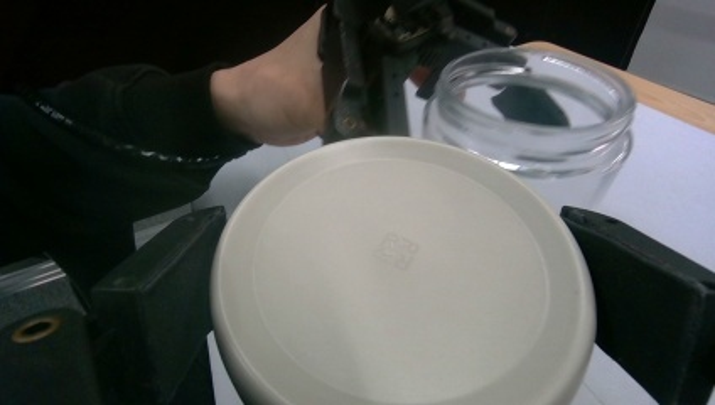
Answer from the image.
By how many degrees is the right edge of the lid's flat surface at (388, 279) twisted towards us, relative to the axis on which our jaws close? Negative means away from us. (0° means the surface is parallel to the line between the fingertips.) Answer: 0
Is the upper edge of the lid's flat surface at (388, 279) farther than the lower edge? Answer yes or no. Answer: yes
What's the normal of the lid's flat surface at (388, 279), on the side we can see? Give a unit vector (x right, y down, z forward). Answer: x=0.01, y=-0.61, z=-0.79
